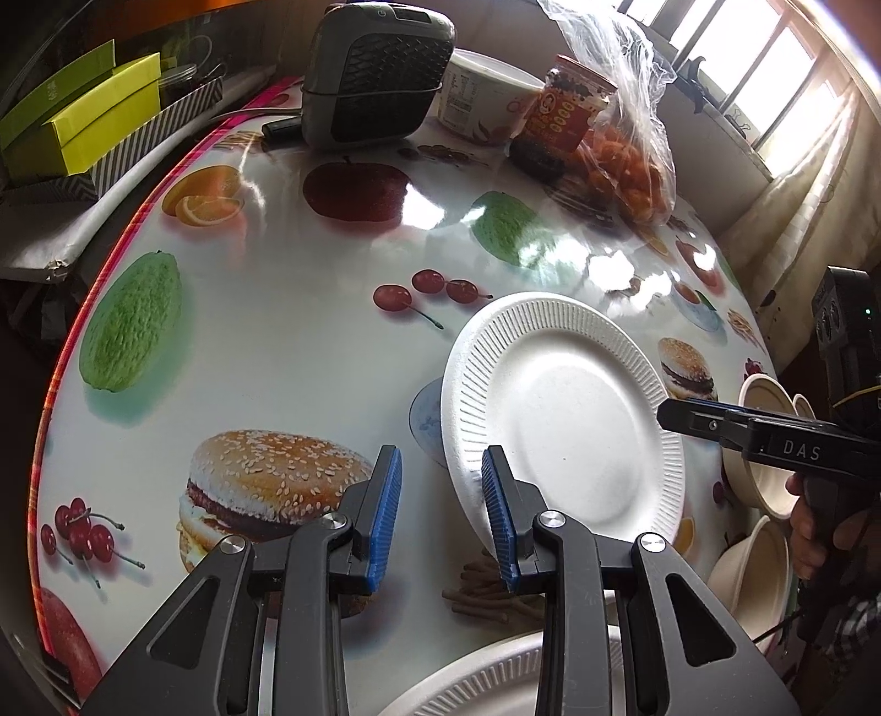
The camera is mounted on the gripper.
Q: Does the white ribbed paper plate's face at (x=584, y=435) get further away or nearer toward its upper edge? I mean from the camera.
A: further away
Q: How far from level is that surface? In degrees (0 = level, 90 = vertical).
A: 3 degrees
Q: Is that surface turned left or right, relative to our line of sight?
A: right
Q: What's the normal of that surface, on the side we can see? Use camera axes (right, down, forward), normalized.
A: (0.33, -0.44, -0.83)
